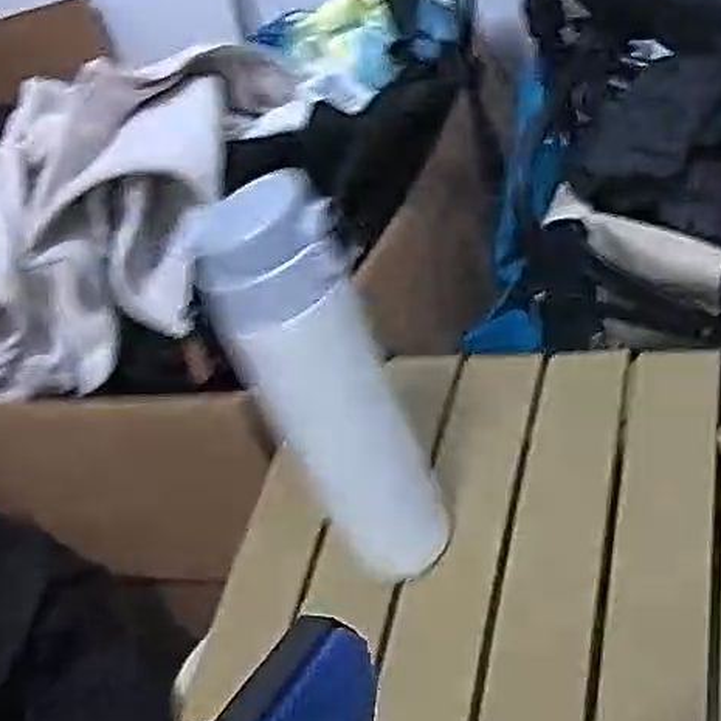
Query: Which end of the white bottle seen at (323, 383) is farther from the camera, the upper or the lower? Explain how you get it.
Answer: Ends: lower (419, 573); upper (240, 187)
Axis, upper to lower (right, down, forward): x=0.32, y=0.73, z=0.61
Result: The lower end.
